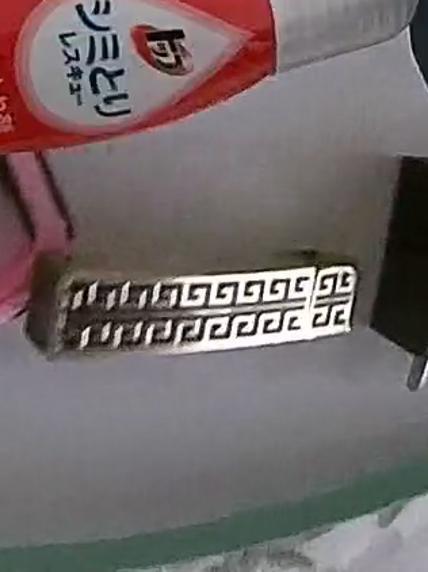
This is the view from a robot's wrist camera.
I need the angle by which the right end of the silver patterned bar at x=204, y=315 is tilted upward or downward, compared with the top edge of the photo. 4 deg up.
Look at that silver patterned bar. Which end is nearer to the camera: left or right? Left.
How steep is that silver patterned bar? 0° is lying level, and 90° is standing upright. 14 deg.
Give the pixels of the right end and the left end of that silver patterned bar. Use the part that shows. x=360, y=296 and x=48, y=320
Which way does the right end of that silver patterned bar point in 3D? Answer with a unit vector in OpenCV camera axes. x=0.82, y=-0.04, z=0.56
